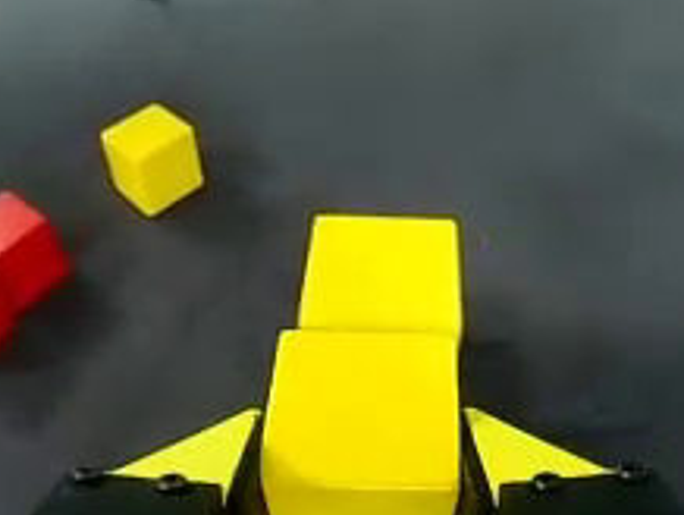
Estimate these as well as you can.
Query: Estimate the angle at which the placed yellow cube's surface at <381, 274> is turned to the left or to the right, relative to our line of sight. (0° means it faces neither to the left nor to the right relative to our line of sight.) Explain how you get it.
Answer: Normal (right, down, forward): [-0.04, -0.66, -0.75]
Result: 0 deg
